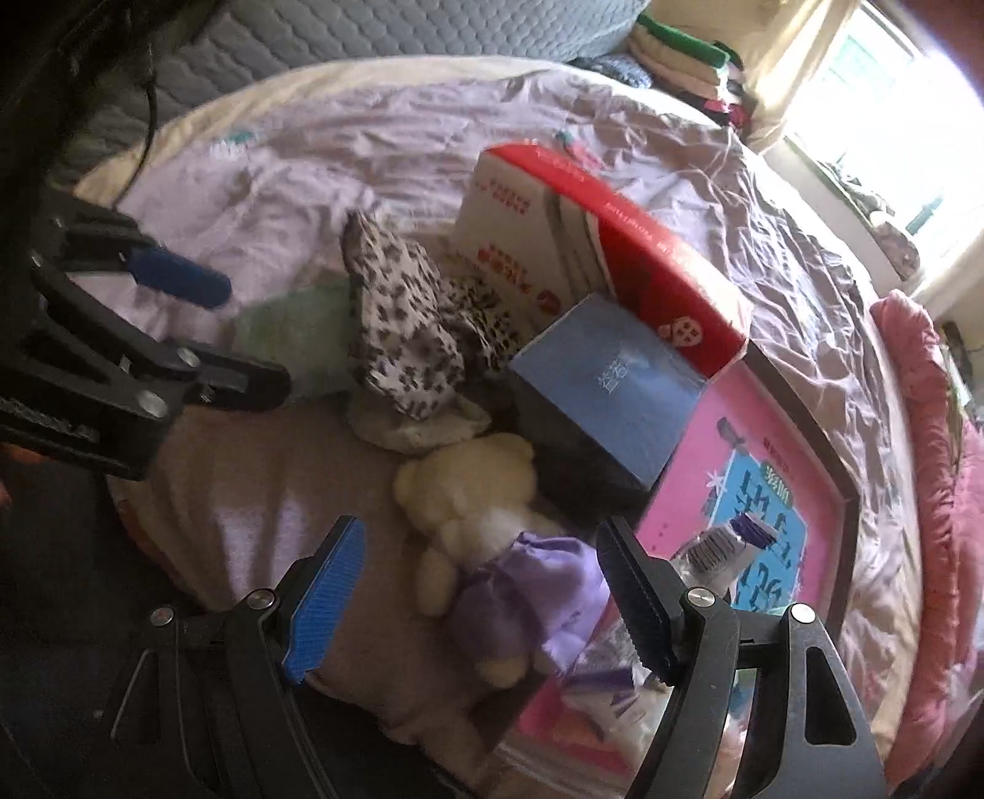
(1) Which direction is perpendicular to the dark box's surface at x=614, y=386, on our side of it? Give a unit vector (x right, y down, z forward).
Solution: [0.18, -0.47, -0.86]
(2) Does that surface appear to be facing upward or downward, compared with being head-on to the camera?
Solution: Up.
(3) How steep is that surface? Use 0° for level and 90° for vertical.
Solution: 5 degrees.
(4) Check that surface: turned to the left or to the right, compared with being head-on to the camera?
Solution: Right.
